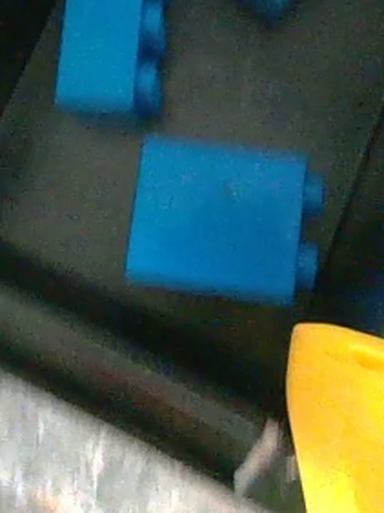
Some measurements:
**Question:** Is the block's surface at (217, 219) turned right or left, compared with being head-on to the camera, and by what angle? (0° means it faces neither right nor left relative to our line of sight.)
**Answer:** 0 degrees.

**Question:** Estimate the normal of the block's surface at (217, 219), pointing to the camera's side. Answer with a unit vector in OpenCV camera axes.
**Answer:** [-0.04, 0.02, -1.00]

